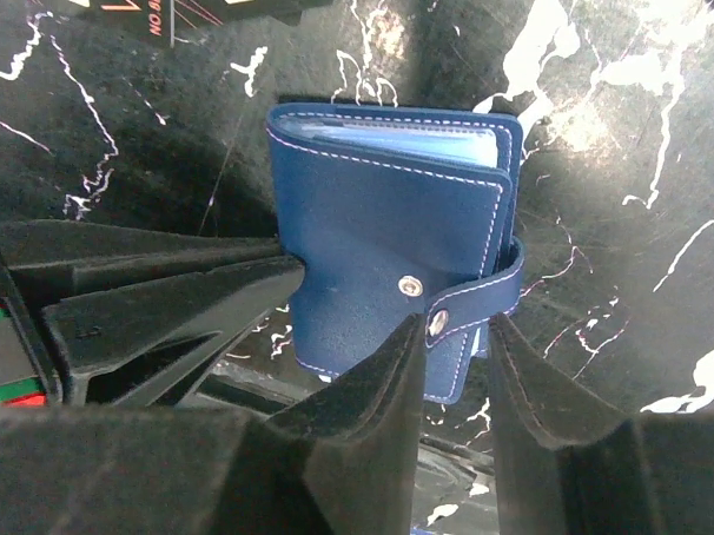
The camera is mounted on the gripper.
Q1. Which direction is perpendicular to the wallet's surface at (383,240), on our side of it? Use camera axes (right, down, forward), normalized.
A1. x=-0.31, y=0.59, z=-0.74

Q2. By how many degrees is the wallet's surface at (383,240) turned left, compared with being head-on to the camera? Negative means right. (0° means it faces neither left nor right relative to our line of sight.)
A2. 19

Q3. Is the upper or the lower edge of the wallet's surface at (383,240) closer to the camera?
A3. Upper

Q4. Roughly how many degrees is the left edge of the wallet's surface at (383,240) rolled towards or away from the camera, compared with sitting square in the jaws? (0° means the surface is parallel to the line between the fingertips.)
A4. 10 degrees away

